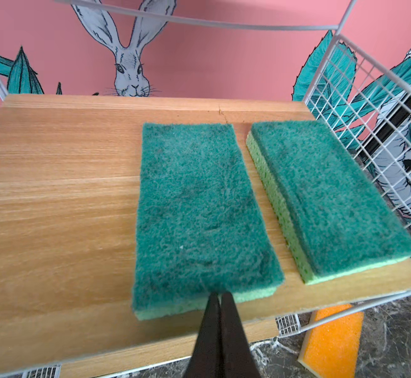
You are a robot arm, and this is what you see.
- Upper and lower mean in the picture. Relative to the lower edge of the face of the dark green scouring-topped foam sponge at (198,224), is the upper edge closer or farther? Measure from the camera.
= farther
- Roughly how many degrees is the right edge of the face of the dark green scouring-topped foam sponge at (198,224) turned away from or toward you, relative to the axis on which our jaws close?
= 4° away from me
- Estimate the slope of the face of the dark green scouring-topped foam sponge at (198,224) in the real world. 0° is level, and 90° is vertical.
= 4°
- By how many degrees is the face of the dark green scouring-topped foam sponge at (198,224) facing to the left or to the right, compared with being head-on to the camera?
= 0°
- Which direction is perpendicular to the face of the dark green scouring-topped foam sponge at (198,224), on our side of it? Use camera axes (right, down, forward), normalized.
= [0.02, -0.62, -0.78]
